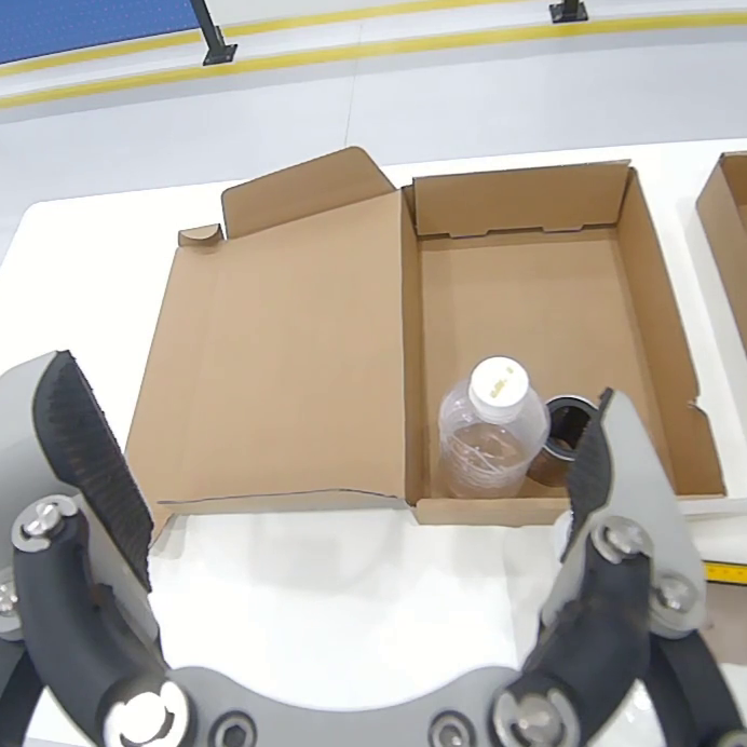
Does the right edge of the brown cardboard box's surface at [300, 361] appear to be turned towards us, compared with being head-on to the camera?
yep
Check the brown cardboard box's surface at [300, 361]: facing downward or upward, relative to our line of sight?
up
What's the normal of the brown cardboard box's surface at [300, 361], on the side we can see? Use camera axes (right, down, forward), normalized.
x=-0.36, y=-0.43, z=-0.83
